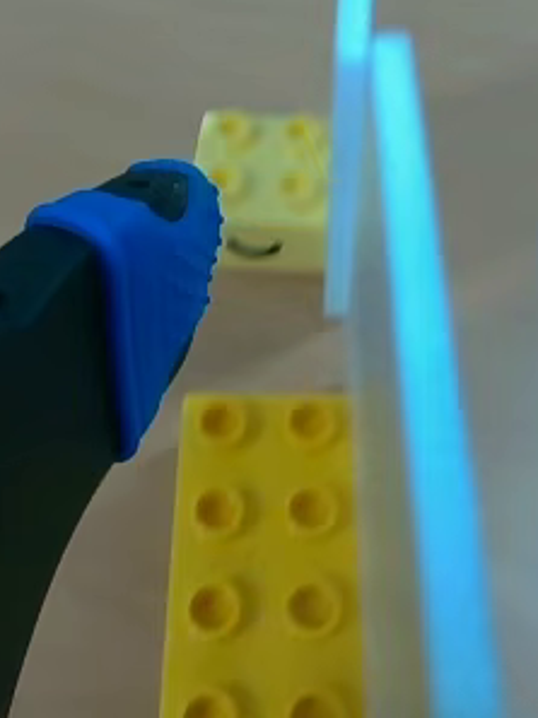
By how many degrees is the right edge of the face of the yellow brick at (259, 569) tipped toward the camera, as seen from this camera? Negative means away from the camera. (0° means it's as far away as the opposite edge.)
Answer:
2
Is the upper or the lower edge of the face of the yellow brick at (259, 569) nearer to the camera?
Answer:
The lower edge.
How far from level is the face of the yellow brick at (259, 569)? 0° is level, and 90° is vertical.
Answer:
4 degrees.
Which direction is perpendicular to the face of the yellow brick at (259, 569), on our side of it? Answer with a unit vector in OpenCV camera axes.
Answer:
(-0.03, -0.51, -0.86)
